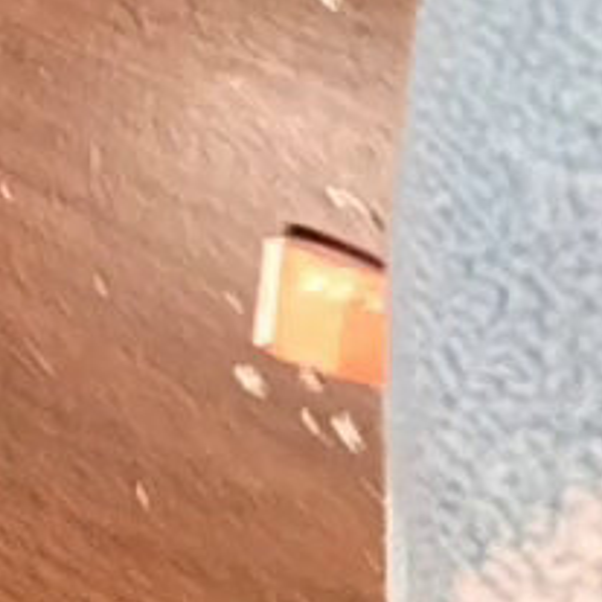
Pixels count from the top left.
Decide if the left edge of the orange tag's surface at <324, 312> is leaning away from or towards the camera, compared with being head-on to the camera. Away
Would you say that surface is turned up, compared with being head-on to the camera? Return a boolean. False
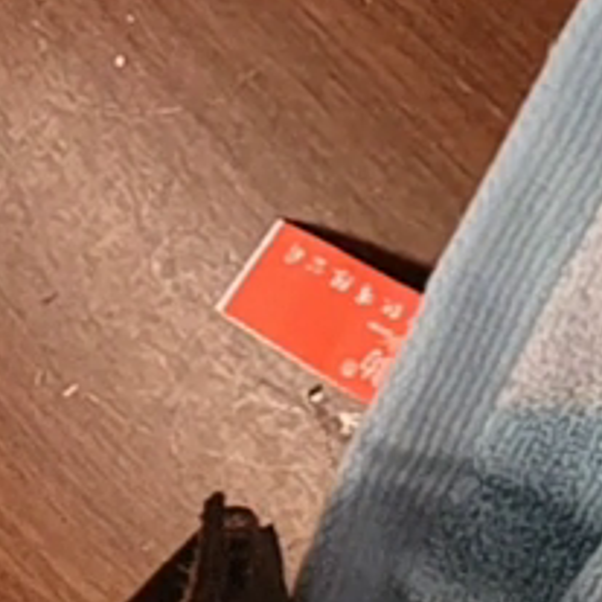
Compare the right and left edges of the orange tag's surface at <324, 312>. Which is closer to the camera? Right
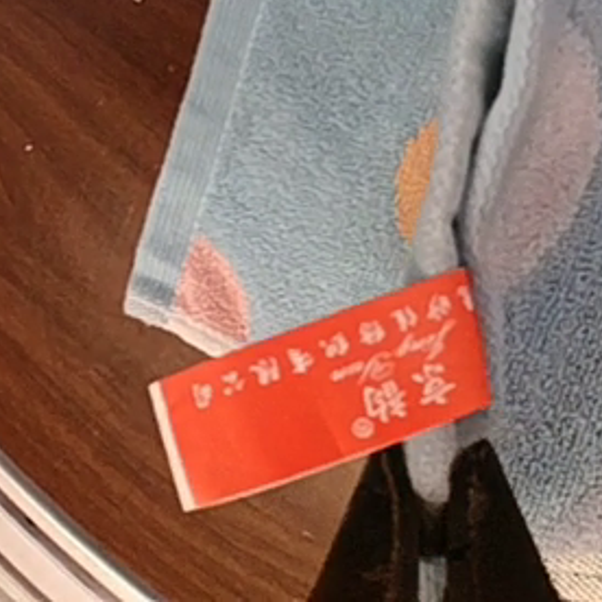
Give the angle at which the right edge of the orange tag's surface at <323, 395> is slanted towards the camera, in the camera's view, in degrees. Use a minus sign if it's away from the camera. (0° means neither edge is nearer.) 6
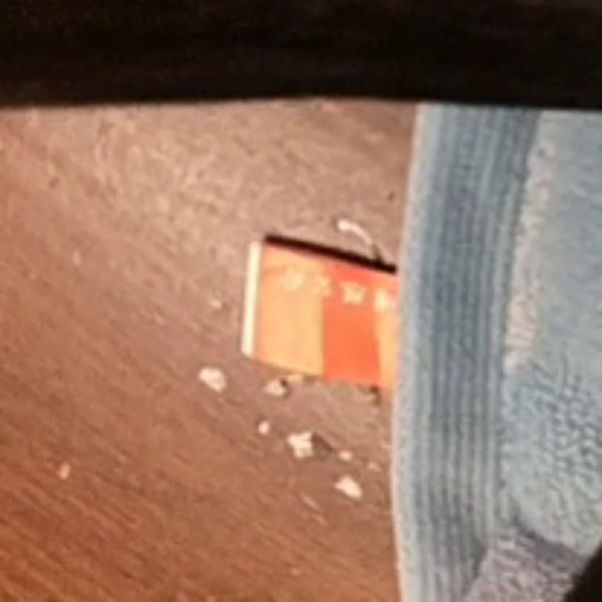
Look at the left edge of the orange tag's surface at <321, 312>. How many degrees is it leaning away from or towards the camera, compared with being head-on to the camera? 25° away
